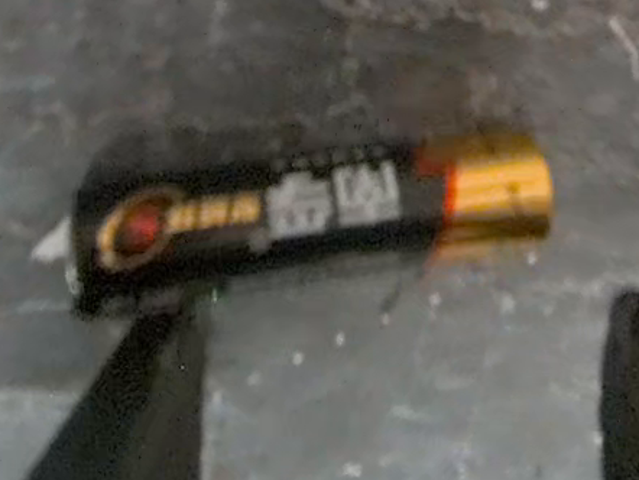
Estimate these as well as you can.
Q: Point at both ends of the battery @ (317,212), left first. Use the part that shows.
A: (70,251) and (550,176)
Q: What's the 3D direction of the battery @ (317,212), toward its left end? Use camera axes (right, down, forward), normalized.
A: (-0.98, 0.12, -0.14)
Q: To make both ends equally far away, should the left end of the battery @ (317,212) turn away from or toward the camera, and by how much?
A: Turn it away from the camera by 9 degrees
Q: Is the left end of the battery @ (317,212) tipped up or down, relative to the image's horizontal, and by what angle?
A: Down by 9 degrees
